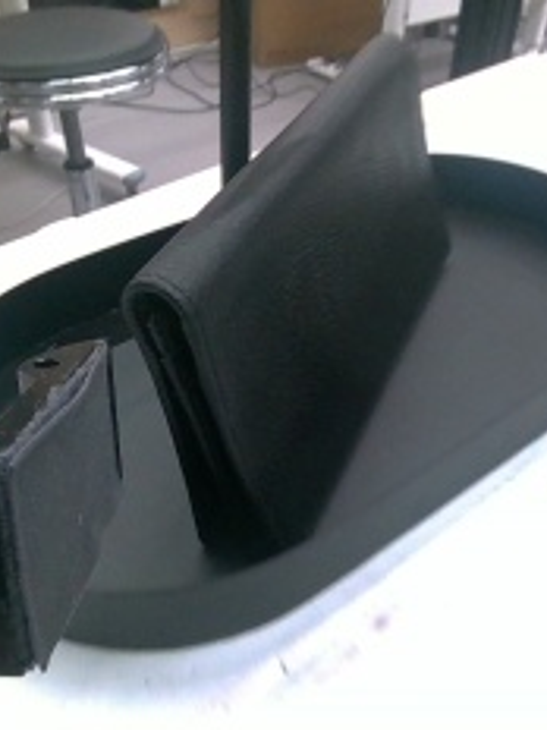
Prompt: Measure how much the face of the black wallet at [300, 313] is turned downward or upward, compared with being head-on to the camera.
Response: down by 3 degrees

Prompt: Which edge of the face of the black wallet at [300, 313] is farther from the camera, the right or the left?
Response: right

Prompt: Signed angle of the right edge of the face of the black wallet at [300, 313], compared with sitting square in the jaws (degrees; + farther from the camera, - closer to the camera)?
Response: 61

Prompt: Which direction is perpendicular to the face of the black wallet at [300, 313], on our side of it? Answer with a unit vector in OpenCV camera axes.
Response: [0.87, 0.06, -0.49]

